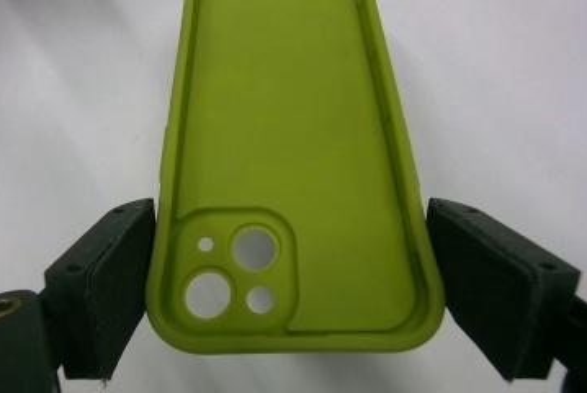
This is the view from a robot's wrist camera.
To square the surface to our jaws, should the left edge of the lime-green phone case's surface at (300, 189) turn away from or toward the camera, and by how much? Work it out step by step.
Normal (right, down, forward): [0.10, -0.40, -0.91]
Line between the fingertips: [0.99, 0.01, 0.10]
Result: 0 degrees
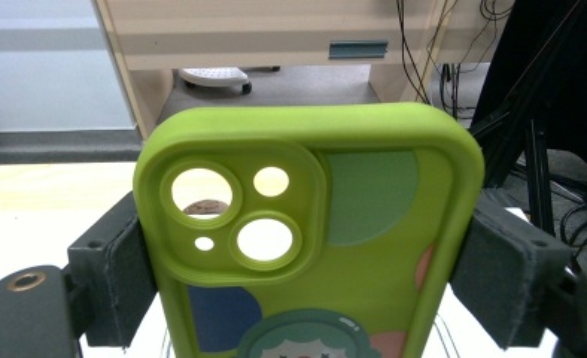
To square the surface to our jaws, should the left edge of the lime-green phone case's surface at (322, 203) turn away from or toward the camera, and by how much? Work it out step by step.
Normal (right, down, forward): [0.08, 0.42, -0.90]
Line between the fingertips: [1.00, 0.01, 0.08]
Result: turn it away from the camera by 1 degree
